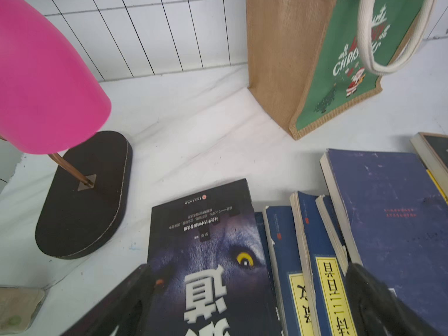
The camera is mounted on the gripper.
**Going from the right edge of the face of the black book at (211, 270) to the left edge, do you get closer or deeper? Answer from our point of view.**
deeper

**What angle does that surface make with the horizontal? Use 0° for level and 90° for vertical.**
9°

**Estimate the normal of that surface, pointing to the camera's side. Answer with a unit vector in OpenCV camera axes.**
[-0.27, -0.52, -0.81]

